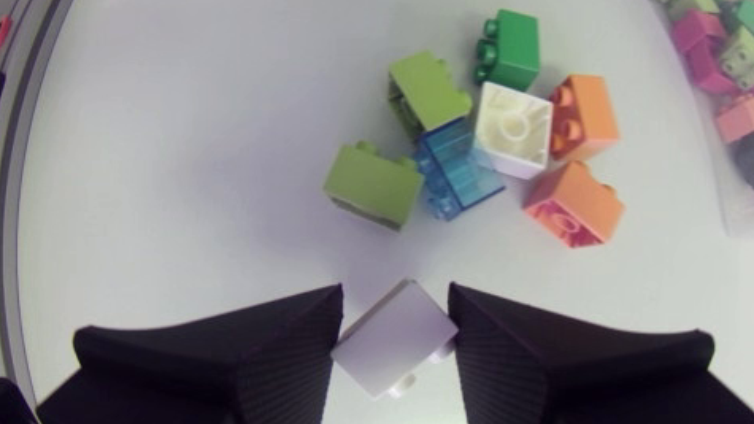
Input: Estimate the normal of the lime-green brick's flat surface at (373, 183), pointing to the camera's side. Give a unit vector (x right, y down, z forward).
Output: x=-0.02, y=-0.15, z=-0.99
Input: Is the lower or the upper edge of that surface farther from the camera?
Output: Upper.
